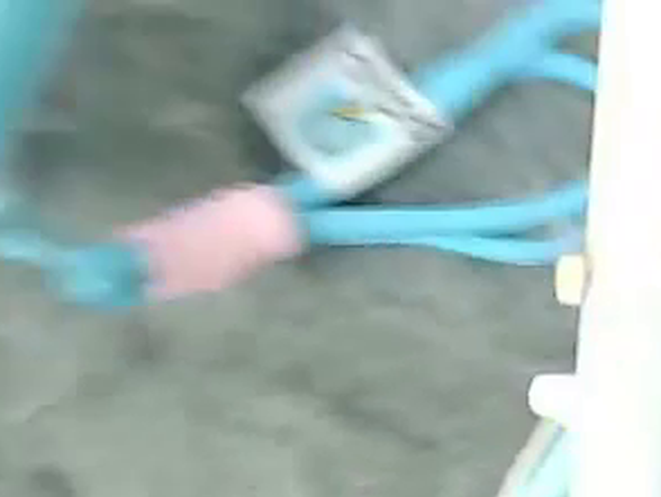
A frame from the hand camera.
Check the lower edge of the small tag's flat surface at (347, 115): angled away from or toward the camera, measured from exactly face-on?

toward

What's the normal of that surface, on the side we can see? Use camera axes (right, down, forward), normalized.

x=-0.17, y=-0.25, z=-0.95

